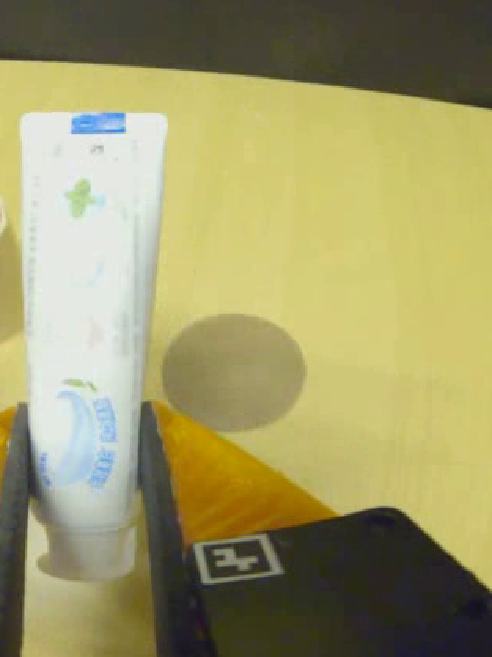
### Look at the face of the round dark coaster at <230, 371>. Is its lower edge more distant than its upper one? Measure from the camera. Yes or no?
no

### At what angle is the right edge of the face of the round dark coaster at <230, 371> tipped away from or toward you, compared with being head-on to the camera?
away by 5 degrees

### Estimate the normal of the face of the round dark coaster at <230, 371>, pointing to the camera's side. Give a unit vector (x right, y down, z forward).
x=0.10, y=-0.48, z=-0.87

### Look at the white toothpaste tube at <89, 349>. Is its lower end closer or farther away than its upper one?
farther away

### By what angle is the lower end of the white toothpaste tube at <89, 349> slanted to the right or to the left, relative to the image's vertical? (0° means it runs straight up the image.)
left by 1 degree

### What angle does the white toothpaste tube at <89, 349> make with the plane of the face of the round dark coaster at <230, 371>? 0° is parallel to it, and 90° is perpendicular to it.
48 degrees

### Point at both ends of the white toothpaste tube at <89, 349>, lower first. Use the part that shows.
<88, 582> and <94, 111>

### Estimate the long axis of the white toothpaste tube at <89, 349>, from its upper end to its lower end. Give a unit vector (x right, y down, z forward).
x=-0.07, y=0.95, z=0.32

